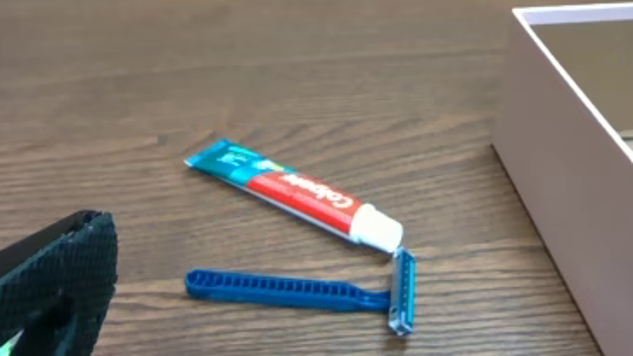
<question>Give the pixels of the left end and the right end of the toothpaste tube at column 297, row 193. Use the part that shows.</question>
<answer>column 193, row 144 and column 400, row 241</answer>
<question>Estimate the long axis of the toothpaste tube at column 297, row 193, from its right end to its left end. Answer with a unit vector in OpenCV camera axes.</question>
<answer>x=-0.78, y=-0.35, z=0.52</answer>
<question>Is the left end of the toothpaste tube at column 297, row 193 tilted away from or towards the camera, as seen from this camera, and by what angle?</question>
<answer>Away from the camera by 34°.</answer>
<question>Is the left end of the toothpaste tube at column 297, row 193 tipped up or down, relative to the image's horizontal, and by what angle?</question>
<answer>Up by 25°.</answer>
